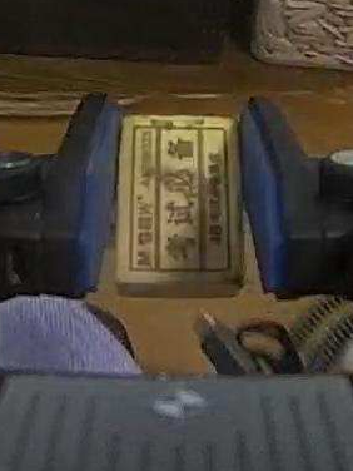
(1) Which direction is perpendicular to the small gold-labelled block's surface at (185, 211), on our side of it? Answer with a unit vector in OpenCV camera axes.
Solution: [0.01, -0.22, -0.98]
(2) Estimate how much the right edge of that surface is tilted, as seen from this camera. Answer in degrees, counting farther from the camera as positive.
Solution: 1
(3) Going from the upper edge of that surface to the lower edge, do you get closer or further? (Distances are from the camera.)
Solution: closer
